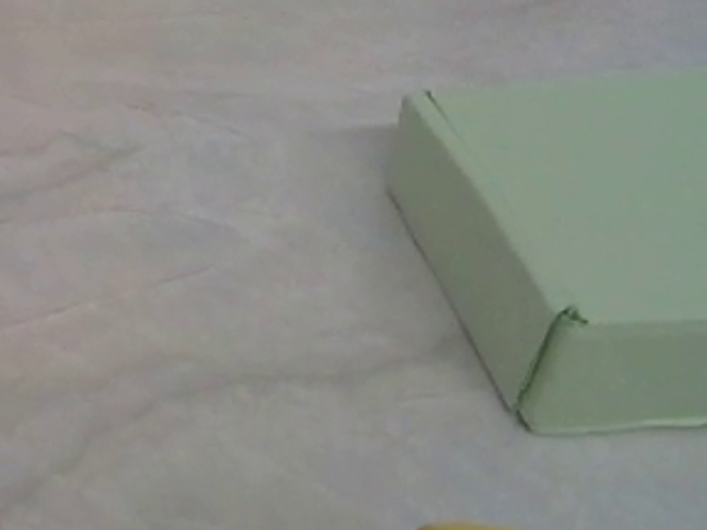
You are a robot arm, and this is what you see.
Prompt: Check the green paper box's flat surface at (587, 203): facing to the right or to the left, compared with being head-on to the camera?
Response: right

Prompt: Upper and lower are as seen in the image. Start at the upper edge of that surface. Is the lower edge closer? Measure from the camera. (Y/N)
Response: Y

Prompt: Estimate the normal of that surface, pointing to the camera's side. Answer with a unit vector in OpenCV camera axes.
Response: [0.17, -0.71, -0.68]

